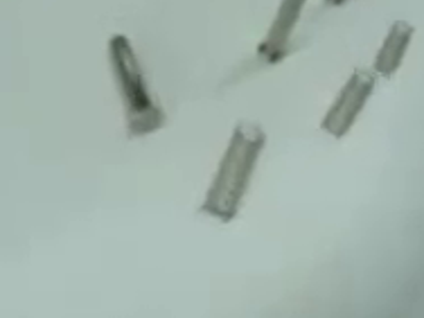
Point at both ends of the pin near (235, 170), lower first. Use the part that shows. (215, 216) and (254, 124)
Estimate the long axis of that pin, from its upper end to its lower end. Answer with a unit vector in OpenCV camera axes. (-0.36, 0.78, -0.51)
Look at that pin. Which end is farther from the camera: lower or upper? the upper end
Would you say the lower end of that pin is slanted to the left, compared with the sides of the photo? yes
